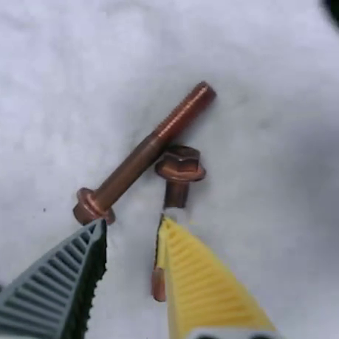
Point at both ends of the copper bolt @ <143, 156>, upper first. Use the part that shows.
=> <210, 86> and <79, 222>
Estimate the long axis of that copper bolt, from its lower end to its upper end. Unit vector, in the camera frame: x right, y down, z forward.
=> (0.70, -0.70, -0.13)
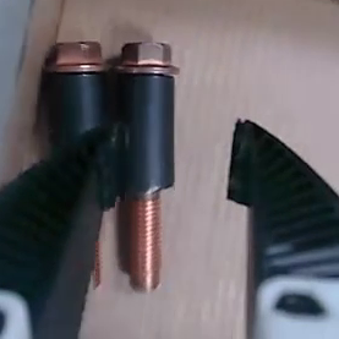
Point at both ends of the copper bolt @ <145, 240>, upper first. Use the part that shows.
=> <143, 192> and <146, 290>
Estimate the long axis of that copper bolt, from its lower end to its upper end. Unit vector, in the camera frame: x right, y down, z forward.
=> (-0.03, -0.96, -0.28)
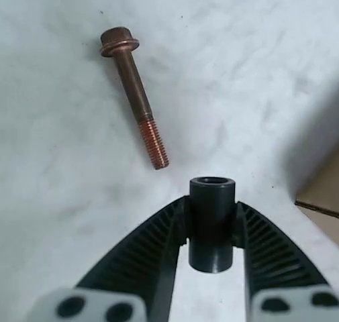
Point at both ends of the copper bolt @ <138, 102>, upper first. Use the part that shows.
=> <111, 28> and <162, 168>
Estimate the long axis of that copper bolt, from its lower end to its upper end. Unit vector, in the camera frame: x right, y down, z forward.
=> (-0.33, -0.94, -0.03)
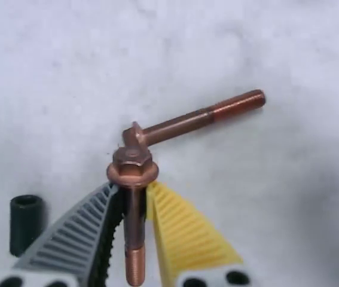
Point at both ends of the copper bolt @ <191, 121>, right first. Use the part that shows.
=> <265, 96> and <125, 144>
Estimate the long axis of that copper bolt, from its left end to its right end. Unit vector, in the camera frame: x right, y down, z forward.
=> (0.95, -0.32, -0.06)
